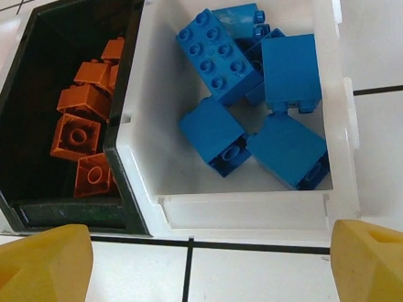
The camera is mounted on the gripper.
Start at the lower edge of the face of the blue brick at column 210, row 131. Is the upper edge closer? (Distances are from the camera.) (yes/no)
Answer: No.
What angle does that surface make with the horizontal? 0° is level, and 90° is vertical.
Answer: 3 degrees.
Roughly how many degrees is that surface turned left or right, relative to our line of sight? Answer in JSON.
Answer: {"direction": "left", "degrees": 24}
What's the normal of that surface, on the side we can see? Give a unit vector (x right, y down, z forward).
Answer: x=-0.40, y=-0.31, z=-0.86
